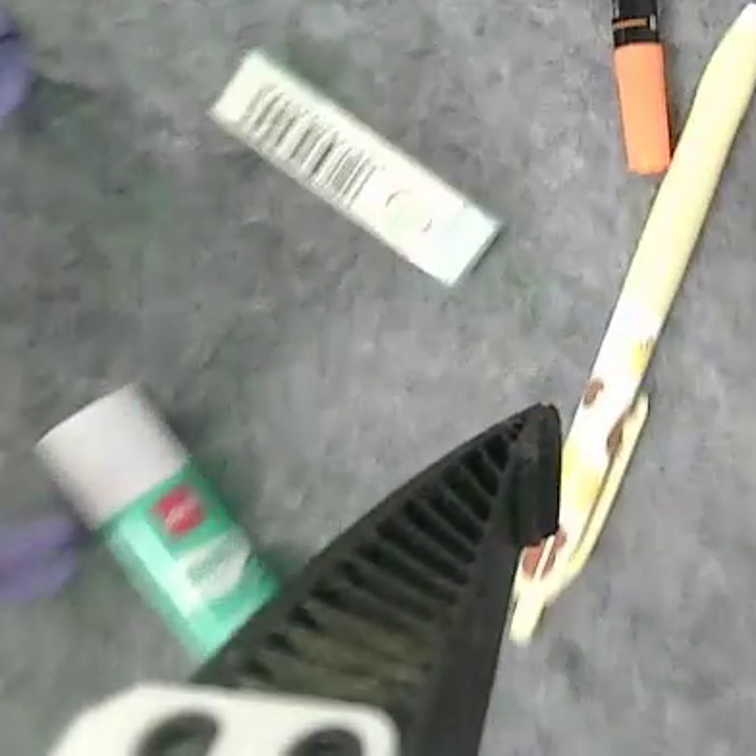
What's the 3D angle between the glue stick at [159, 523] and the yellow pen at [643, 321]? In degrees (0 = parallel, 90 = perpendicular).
54 deg

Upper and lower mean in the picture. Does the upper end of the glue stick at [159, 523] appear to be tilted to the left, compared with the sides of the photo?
Yes

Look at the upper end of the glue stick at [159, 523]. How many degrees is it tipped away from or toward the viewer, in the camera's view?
4 deg away

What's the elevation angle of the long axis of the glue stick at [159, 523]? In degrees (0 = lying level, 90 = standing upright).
3 deg

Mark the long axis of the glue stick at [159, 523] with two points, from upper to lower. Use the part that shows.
[78, 411] and [238, 632]

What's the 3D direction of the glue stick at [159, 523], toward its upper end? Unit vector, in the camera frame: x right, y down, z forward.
x=-0.57, y=-0.82, z=0.06

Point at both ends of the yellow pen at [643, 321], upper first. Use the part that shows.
[752, 3] and [532, 647]

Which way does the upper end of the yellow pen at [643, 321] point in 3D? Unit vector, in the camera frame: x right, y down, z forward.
x=0.28, y=-0.93, z=-0.24

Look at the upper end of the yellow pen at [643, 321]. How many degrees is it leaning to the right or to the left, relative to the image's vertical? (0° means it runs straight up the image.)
19 deg right

